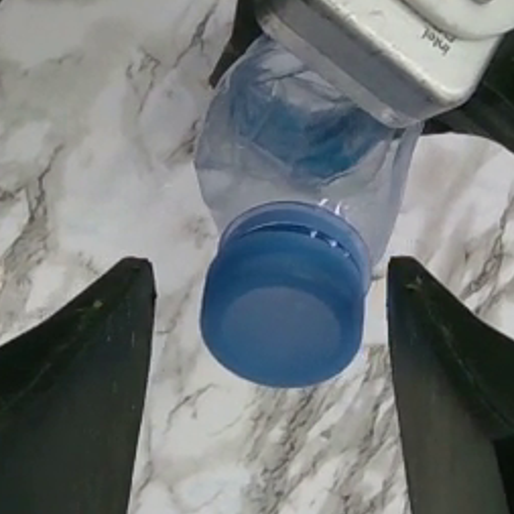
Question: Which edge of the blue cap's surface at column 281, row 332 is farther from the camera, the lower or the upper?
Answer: lower

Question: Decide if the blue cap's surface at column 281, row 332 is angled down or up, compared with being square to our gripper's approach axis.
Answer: up

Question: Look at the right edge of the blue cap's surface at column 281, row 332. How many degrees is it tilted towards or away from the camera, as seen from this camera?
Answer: 4° towards

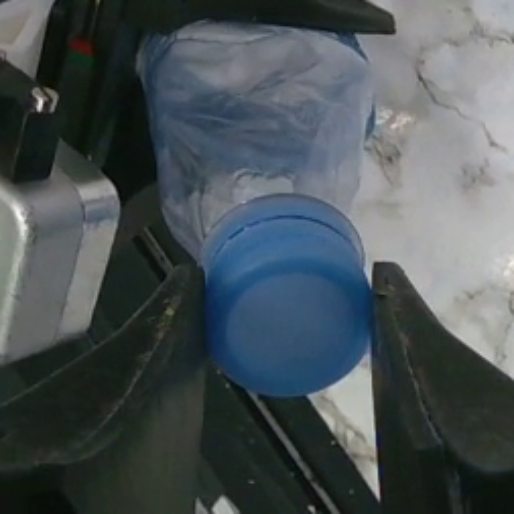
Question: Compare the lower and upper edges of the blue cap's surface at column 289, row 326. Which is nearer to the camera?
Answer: upper

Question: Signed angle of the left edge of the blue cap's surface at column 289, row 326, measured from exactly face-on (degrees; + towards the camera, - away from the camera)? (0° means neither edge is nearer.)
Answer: 7

